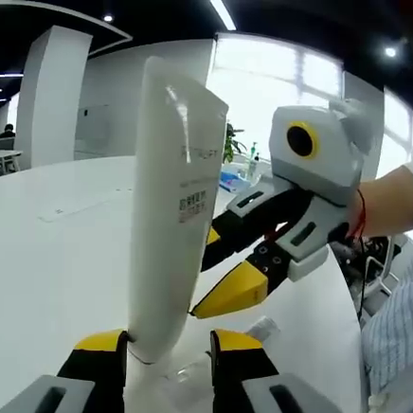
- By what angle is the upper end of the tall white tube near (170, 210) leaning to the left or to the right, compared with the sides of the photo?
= 7 deg right.
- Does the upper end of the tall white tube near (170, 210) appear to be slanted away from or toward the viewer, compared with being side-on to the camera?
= Toward.
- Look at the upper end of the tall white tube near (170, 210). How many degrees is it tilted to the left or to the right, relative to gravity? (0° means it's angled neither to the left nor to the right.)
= 2 deg left.
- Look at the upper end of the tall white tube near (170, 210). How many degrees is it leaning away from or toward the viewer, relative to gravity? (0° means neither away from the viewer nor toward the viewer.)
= 6 deg away.
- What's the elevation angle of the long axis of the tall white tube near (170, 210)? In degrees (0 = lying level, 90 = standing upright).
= 84 deg.
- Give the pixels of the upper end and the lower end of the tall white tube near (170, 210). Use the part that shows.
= (188, 59) and (151, 363)
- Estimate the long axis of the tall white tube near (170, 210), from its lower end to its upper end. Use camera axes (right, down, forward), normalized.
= [0.17, -0.96, -0.22]
